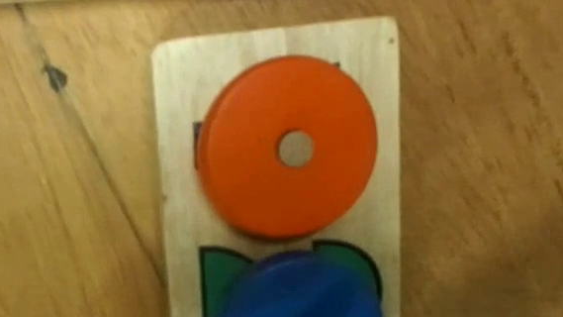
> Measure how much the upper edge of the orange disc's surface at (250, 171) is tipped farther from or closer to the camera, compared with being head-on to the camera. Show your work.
Normal (right, down, forward): x=0.22, y=0.00, z=-0.98
Result: 1° closer to the camera
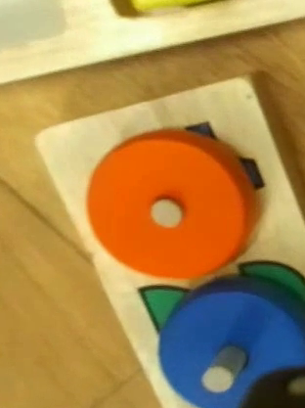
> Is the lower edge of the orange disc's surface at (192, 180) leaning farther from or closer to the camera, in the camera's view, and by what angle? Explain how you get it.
Normal (right, down, forward): x=-0.36, y=0.30, z=-0.89
Result: 16° farther from the camera
